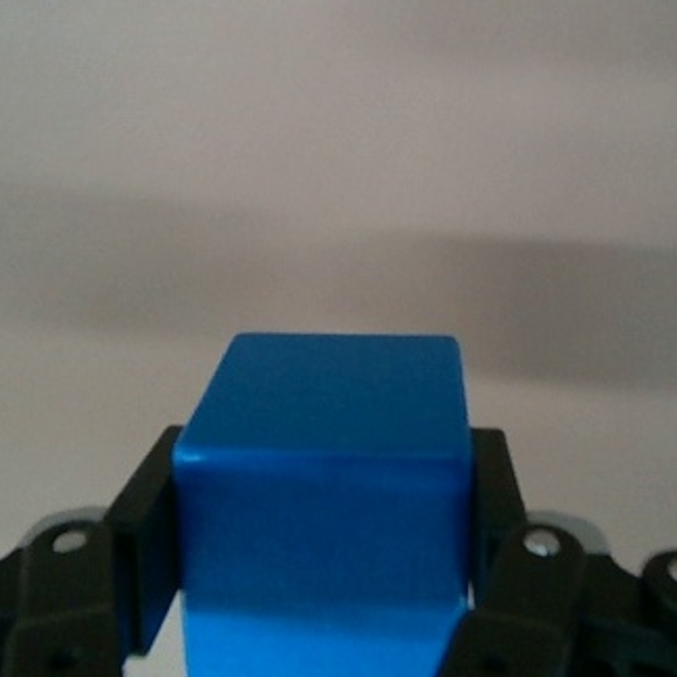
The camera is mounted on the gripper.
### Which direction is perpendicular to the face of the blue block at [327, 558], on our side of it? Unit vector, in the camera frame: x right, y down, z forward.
(-0.09, 0.34, -0.94)

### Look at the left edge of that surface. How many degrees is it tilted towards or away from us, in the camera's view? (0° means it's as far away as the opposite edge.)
7° away

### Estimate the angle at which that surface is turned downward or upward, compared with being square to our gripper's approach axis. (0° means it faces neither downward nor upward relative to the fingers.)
2° down

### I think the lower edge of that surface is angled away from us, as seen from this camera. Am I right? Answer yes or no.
yes

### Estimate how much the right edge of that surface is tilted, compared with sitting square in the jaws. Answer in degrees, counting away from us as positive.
-2

